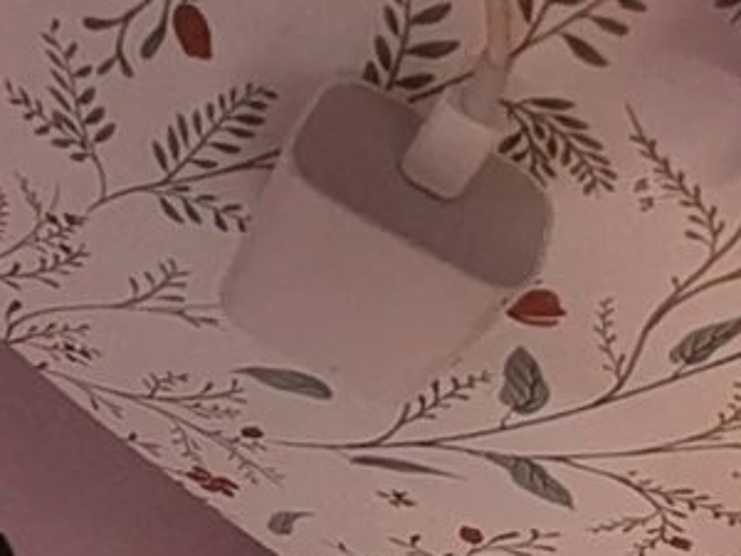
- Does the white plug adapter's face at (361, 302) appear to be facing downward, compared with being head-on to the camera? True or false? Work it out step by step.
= Normal (right, down, forward): [-0.31, 0.68, -0.66]
Result: True
